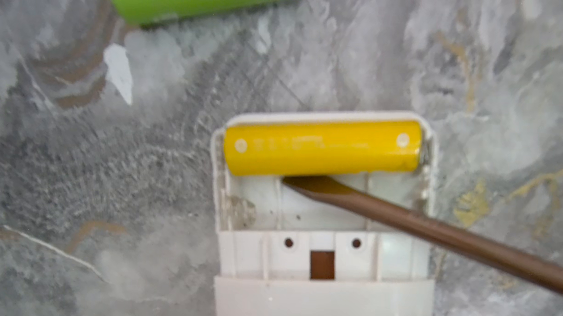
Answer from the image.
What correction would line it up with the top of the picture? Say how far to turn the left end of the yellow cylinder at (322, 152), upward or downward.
Turn it 2° upward
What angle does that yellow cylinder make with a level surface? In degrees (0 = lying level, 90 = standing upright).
1°
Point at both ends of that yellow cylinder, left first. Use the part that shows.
(224, 155) and (421, 149)
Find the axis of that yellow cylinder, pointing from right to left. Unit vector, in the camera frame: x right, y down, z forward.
[-0.98, 0.05, 0.19]
